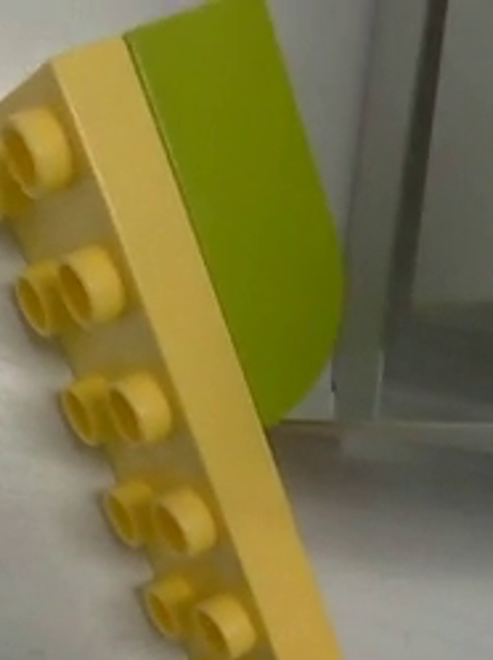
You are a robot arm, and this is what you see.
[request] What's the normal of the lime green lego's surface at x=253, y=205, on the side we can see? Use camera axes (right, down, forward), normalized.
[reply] (0.50, -0.05, -0.86)
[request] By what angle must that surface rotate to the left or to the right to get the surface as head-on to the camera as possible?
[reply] Turn it 31 degrees left.
